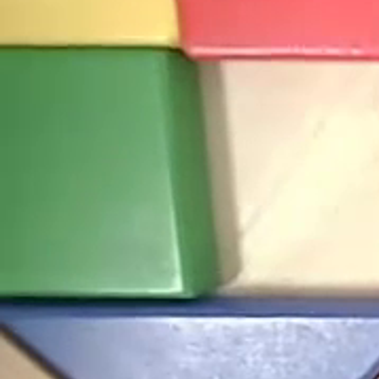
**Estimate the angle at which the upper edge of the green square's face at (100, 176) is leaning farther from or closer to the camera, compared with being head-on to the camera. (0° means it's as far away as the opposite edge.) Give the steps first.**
Normal (right, down, forward): x=-0.44, y=0.10, z=-0.90
Result: 6 deg closer

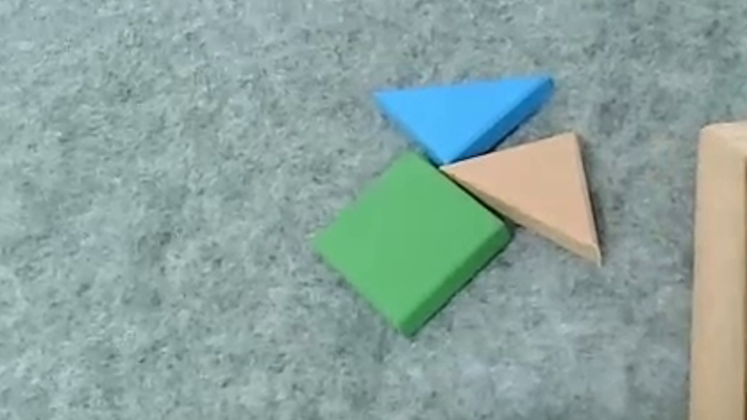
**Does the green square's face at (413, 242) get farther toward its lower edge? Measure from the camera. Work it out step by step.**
Normal (right, down, forward): x=-0.31, y=-0.51, z=-0.80
Result: no

